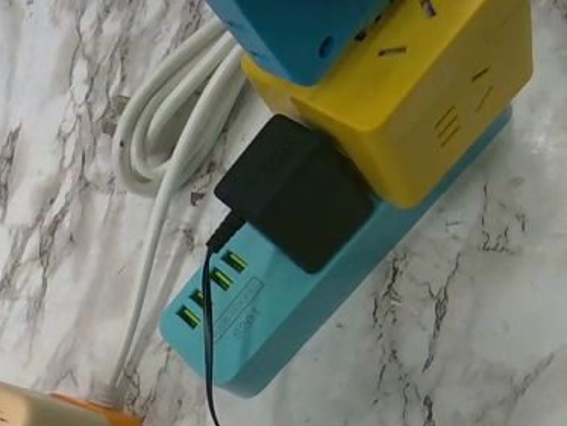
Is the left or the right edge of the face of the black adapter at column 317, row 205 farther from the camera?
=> The right edge
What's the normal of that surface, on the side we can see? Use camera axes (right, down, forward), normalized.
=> x=0.58, y=0.44, z=-0.69
